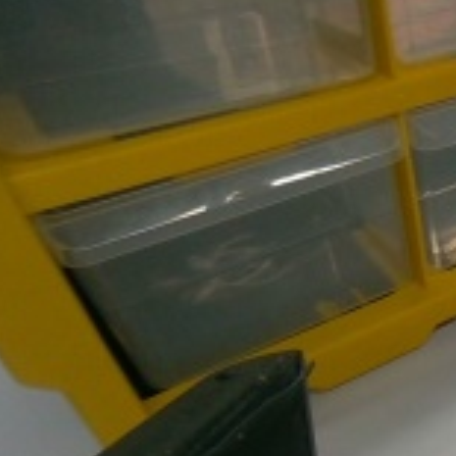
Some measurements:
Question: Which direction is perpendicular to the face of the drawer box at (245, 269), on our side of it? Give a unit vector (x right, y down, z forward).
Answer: x=0.30, y=0.43, z=-0.85

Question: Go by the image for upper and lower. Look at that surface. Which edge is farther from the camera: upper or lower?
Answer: the lower edge

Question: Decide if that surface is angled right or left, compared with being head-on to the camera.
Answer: right

